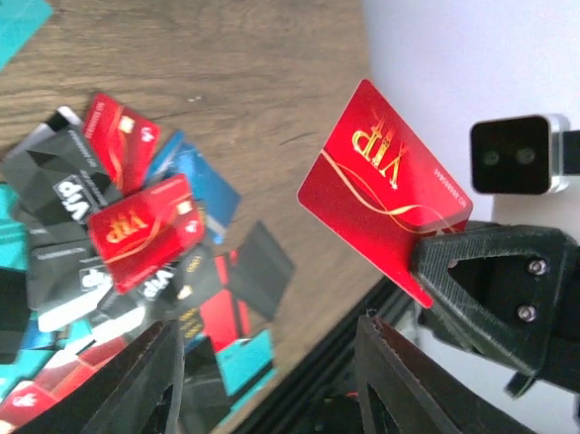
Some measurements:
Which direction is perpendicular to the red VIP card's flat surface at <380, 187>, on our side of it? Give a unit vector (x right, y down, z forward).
x=0.54, y=0.09, z=-0.84
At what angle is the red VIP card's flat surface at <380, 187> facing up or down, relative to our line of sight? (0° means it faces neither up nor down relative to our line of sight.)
3 deg down
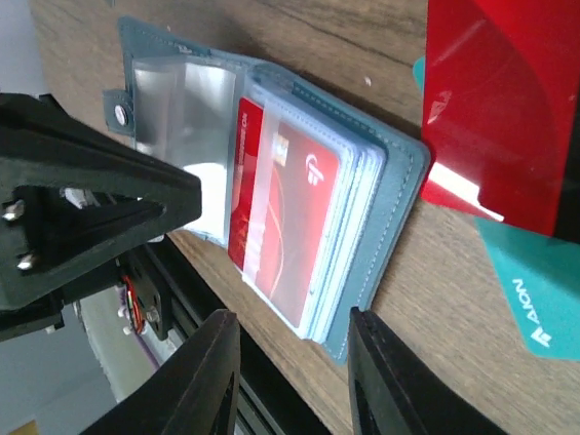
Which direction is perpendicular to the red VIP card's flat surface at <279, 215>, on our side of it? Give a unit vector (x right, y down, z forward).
x=-0.75, y=0.32, z=-0.58
